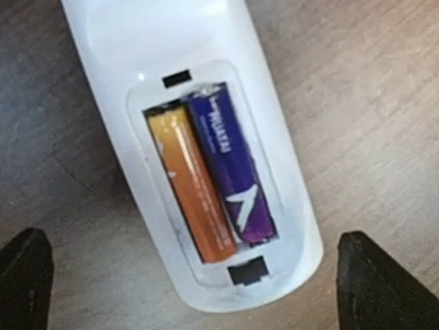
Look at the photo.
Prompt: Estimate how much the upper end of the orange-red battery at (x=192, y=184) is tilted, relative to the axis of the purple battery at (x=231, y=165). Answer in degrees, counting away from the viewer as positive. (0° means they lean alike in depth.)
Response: 0

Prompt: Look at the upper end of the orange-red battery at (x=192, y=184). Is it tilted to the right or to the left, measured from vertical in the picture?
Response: to the left

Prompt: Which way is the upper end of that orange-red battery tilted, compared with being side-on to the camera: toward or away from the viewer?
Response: toward the viewer

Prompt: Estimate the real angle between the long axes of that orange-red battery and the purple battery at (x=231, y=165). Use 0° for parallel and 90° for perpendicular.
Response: 1 degree

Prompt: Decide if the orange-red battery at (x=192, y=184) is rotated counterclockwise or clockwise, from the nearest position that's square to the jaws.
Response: counterclockwise

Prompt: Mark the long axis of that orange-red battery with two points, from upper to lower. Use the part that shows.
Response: (x=163, y=107) and (x=223, y=260)

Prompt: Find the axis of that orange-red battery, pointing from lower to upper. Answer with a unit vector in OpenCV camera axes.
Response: (-0.33, -0.89, -0.32)

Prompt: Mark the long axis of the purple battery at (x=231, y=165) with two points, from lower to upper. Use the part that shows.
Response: (x=259, y=243) and (x=204, y=88)

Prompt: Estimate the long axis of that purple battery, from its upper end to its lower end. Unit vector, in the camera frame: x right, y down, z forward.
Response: (0.32, 0.89, 0.33)

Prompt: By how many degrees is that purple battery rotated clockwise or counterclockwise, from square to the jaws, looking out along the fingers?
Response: counterclockwise by 21 degrees

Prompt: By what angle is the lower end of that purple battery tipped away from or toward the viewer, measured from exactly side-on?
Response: away from the viewer by 21 degrees

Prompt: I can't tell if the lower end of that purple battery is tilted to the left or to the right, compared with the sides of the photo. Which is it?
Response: to the right

